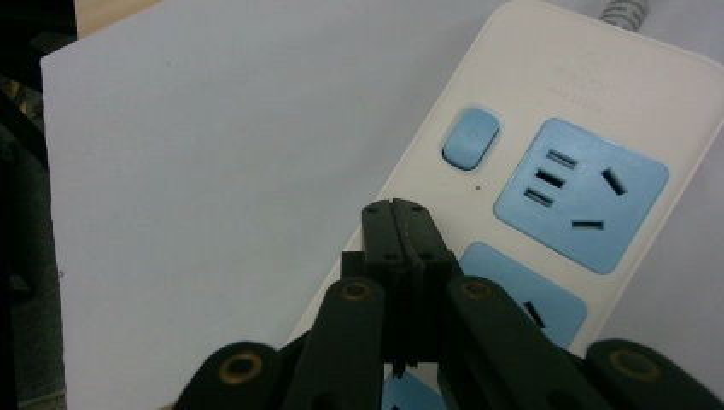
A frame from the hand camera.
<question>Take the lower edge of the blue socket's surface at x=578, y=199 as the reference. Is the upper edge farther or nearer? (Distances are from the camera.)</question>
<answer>Farther</answer>
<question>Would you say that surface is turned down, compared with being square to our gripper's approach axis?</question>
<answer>No</answer>
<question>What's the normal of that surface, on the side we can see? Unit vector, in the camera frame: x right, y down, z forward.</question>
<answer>(-0.24, -0.18, -0.95)</answer>
